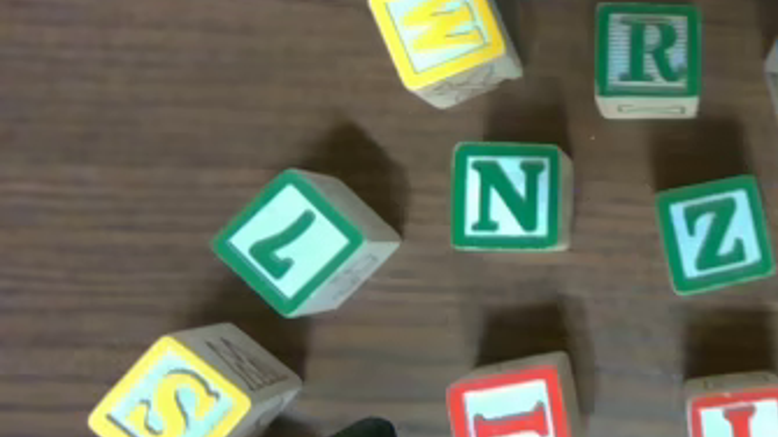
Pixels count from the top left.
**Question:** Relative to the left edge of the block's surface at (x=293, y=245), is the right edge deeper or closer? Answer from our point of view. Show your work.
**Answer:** Normal (right, down, forward): [-0.31, -0.03, -0.95]
Result: Closer.

